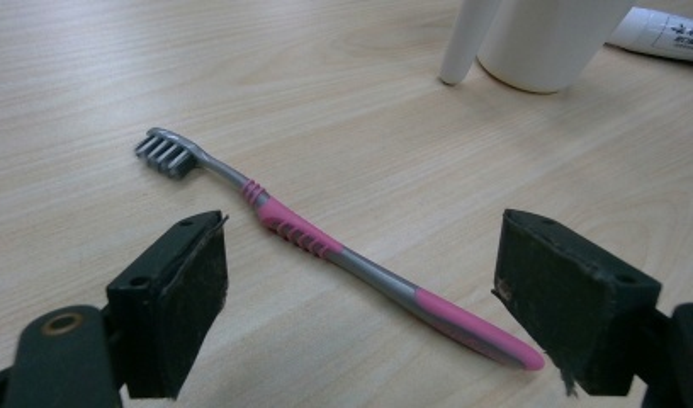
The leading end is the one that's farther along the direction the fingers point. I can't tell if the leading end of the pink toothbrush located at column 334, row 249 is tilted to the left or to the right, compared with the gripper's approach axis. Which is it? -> left
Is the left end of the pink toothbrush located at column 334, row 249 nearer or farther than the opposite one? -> farther
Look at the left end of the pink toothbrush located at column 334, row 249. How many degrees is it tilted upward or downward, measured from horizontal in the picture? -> up by 33°
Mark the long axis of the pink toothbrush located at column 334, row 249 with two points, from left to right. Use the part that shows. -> column 148, row 129 and column 536, row 379
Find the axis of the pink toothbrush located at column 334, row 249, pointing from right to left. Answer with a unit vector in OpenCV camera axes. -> x=-0.83, y=-0.50, z=0.23
